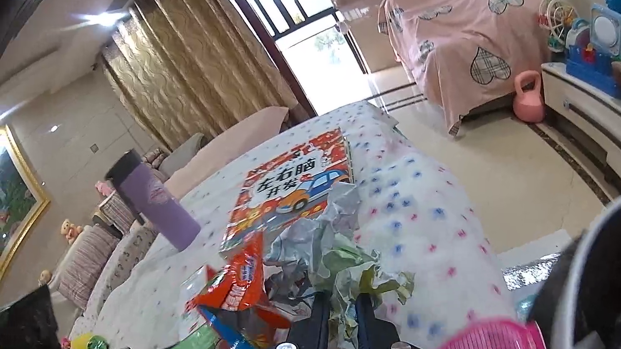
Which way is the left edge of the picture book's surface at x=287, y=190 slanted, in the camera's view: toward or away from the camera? Away.
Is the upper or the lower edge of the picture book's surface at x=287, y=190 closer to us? Lower.
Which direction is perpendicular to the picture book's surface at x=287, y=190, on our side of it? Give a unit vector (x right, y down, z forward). (-0.47, -0.76, -0.46)
